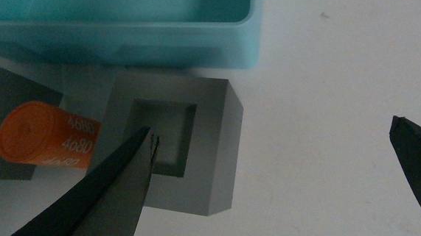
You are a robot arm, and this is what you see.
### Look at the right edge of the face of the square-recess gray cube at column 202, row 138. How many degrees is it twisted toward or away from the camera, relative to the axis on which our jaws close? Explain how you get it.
Normal (right, down, forward): (-0.28, -0.25, -0.93)
Line between the fingertips: (1.00, 0.02, -0.08)
Result: 12 deg toward

